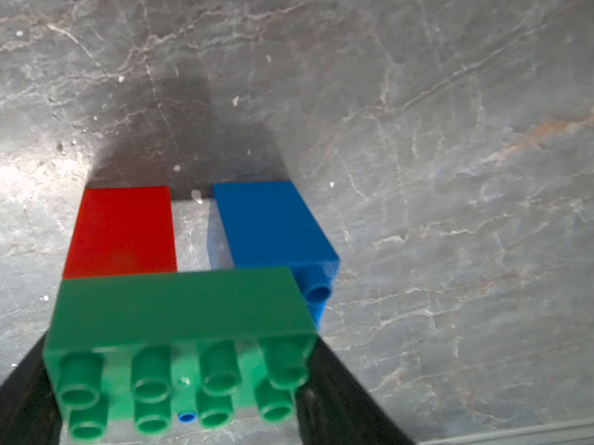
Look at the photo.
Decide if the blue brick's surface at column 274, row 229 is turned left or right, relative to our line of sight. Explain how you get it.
Normal (right, down, forward): x=0.24, y=-0.69, z=-0.68
Result: Right
